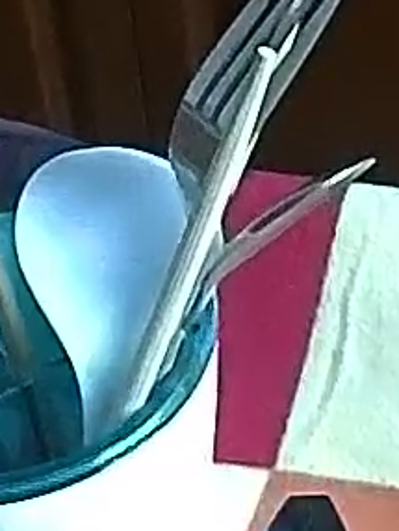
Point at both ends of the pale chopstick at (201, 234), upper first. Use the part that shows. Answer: (275, 46) and (124, 421)
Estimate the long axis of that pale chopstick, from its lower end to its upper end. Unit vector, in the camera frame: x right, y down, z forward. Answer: (0.32, -0.77, -0.56)
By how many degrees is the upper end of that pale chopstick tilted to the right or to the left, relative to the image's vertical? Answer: 22° to the right
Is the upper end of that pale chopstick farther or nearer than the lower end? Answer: nearer
